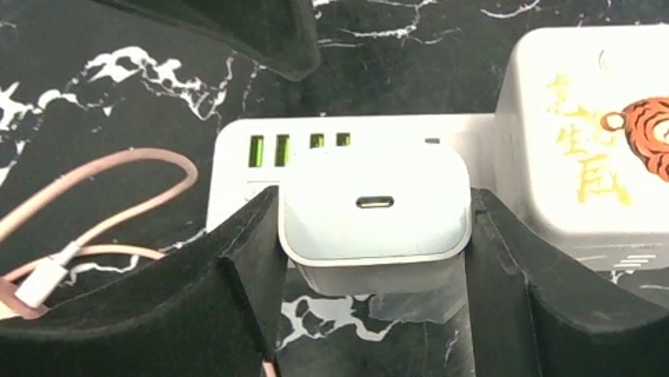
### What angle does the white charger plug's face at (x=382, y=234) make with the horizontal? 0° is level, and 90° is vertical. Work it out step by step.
Normal (right, down, forward): x=-0.07, y=-0.30, z=-0.95
Up: x=-0.15, y=-0.28, z=-0.95
Result: 5°

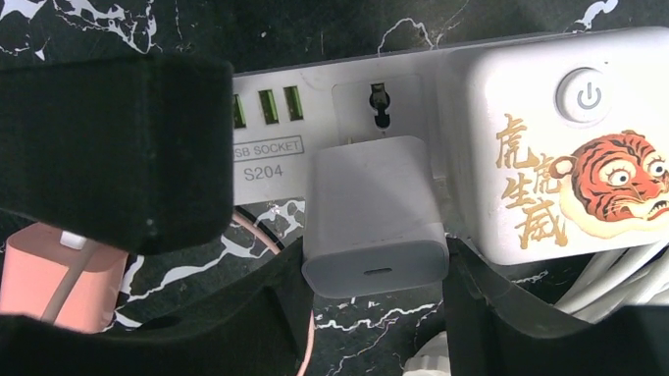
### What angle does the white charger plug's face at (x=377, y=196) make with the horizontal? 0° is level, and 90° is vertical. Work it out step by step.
Normal (right, down, forward): x=-0.20, y=-0.68, z=-0.70
Up: x=-0.11, y=0.32, z=-0.94
Result: 63°

